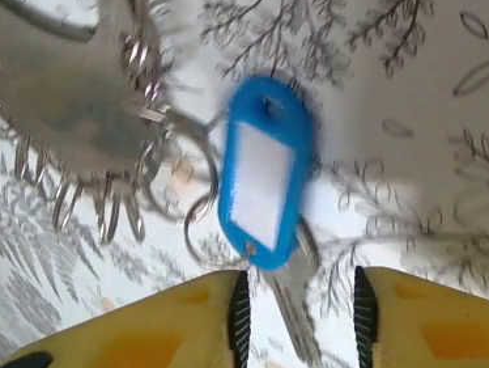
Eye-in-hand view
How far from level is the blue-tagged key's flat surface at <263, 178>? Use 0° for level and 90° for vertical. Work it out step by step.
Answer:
Normal (right, down, forward): x=-0.63, y=0.44, z=-0.64
Up: x=-0.64, y=0.52, z=-0.57
Result: 6°
